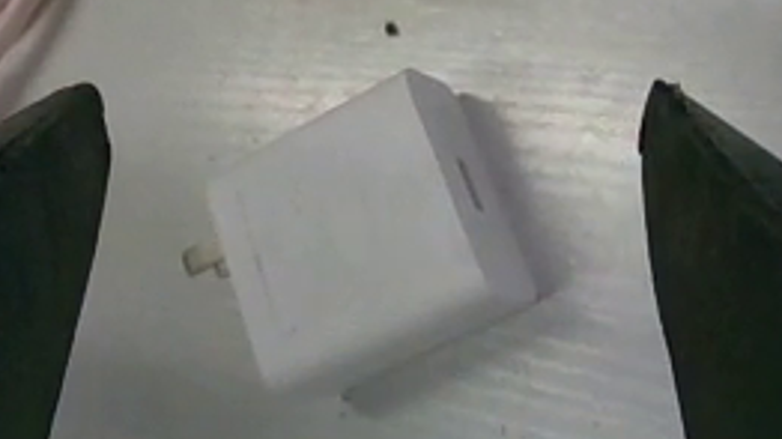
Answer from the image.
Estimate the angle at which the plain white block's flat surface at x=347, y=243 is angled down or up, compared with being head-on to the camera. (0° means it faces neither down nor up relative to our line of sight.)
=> up by 5°
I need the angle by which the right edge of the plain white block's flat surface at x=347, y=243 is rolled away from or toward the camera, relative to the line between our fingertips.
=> toward by 24°
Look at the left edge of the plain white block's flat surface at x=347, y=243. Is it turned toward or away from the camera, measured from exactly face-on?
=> away
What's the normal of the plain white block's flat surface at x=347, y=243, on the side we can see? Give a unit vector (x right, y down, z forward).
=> x=-0.43, y=-0.09, z=-0.90
